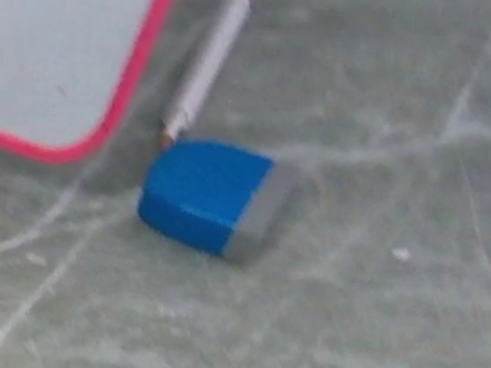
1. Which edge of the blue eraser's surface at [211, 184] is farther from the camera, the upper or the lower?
the upper edge
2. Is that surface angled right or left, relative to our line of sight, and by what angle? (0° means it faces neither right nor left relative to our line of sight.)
14 deg right
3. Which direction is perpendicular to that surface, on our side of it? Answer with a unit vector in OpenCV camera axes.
[0.21, -0.67, -0.72]
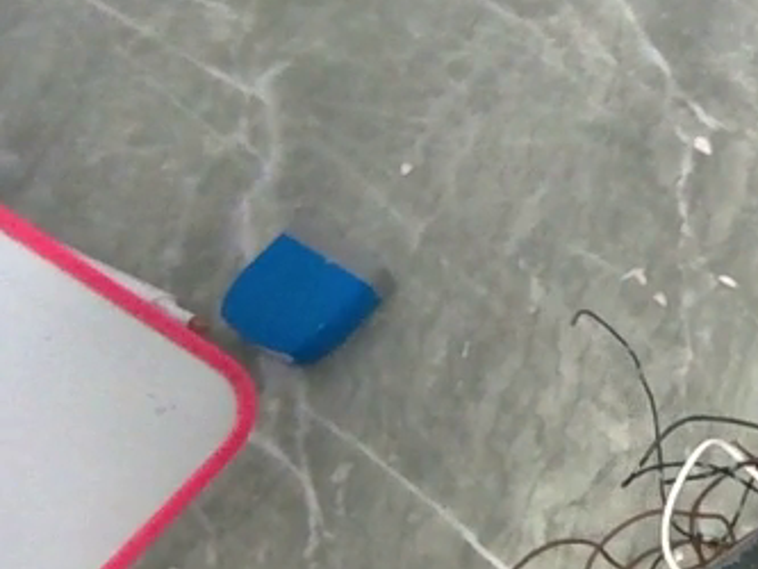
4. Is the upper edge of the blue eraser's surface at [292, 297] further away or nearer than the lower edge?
further away
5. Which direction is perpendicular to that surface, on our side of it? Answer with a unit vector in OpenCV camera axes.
[-0.26, -0.38, -0.89]
